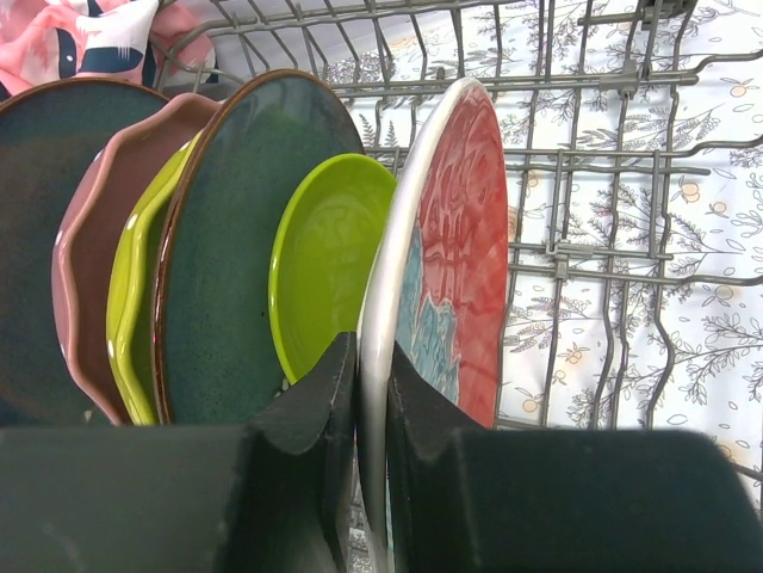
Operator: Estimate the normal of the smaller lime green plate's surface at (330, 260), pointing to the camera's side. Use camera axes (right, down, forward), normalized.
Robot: (0.84, 0.05, -0.54)
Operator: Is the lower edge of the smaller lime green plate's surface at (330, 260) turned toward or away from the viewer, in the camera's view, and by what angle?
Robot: Away by 2 deg.
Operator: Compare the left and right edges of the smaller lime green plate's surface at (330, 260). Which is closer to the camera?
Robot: Left.
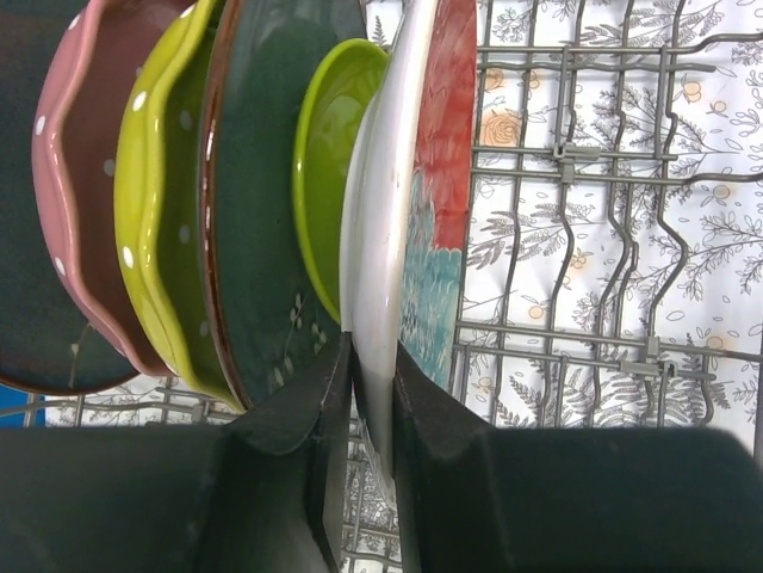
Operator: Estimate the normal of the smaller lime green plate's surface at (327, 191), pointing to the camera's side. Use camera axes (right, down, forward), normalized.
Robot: (0.92, 0.02, -0.38)
